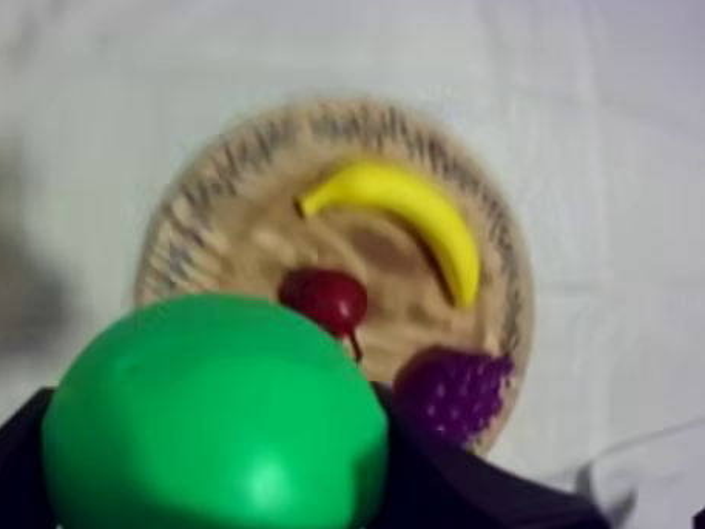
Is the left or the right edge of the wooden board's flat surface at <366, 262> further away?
the right edge

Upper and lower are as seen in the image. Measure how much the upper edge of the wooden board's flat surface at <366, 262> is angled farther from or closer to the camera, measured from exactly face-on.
closer to the camera by 3 degrees

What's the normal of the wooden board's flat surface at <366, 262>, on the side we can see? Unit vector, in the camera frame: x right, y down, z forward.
x=0.37, y=0.05, z=-0.93

